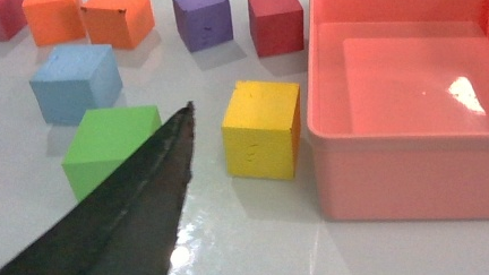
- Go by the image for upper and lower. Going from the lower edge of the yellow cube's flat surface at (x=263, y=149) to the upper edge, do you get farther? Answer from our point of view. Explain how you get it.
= Normal (right, down, forward): [-0.21, 0.73, -0.65]
Result: No.
